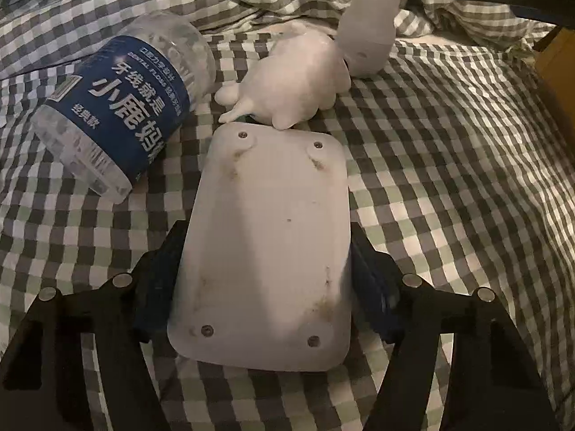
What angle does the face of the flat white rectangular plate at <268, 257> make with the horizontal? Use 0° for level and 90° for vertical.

4 degrees

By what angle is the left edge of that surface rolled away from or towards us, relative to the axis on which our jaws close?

Towards by 2 degrees

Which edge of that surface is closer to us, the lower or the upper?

Lower

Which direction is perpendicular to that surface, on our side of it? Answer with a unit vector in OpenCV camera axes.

x=0.11, y=-0.45, z=-0.89

